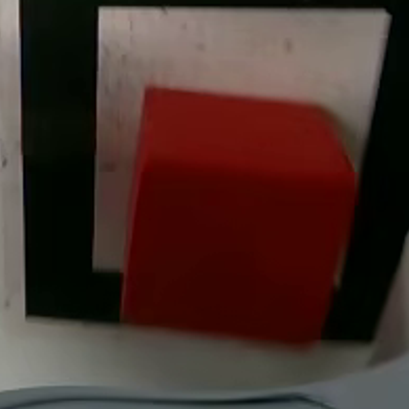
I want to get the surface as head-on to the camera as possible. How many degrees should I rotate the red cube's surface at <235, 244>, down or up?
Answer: Turn it up by 32°
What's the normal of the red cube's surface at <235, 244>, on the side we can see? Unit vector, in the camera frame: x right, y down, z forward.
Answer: [0.04, 0.48, -0.87]
